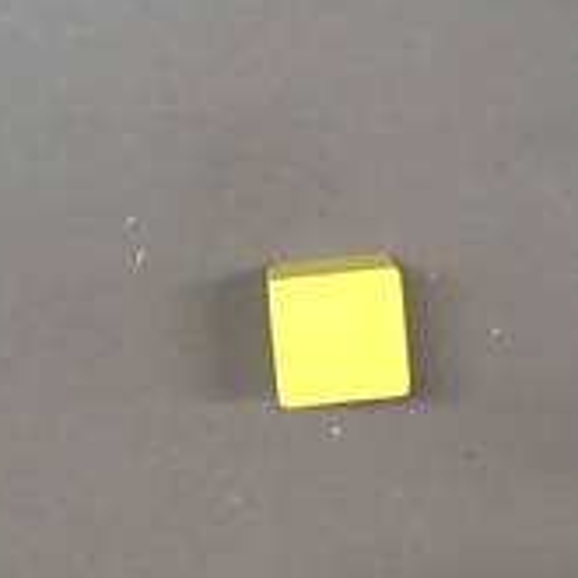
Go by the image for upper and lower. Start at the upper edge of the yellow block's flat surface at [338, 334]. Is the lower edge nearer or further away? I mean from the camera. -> Further away
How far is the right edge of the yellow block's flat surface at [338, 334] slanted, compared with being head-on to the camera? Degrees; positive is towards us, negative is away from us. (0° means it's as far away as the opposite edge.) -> -2
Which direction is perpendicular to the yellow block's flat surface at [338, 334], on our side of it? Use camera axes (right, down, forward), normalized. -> (0.00, 0.13, -0.99)
